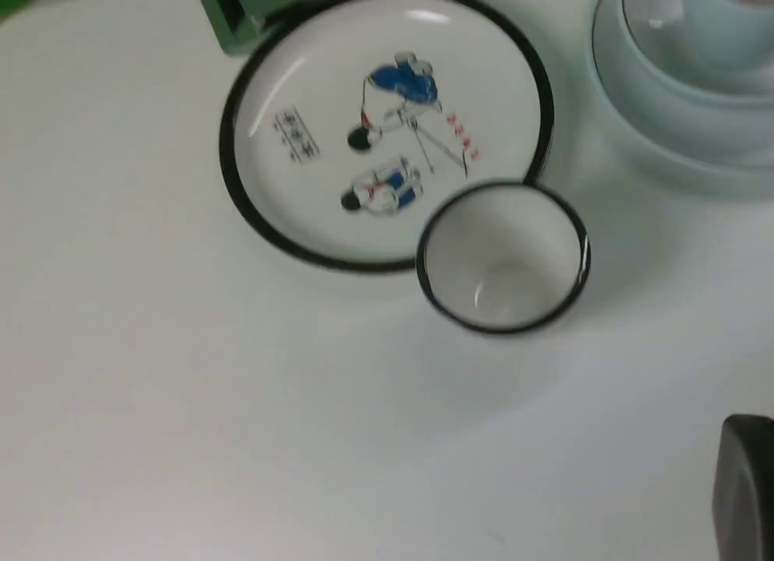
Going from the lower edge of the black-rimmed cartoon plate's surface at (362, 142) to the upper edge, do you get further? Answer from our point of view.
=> yep
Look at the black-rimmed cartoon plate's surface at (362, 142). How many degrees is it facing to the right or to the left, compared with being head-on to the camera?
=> 15 degrees left
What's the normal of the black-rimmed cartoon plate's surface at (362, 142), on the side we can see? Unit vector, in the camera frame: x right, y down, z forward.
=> x=-0.21, y=-0.29, z=-0.93
